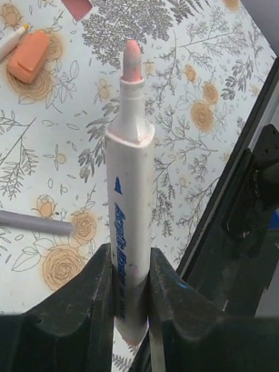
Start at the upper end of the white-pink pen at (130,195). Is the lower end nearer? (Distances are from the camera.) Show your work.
Ends: lower (132,345); upper (128,40)
Axis, upper to lower (right, down, forward): (0.00, 0.82, 0.58)
Result: No.
